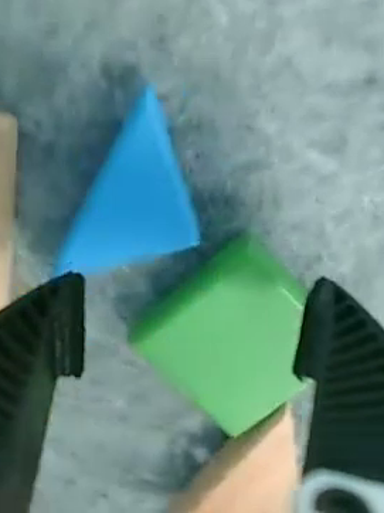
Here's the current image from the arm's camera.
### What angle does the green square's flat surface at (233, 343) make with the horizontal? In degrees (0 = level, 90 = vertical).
1 degree

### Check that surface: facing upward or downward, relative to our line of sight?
down

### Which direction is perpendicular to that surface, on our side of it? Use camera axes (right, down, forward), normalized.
(0.06, 0.47, -0.88)

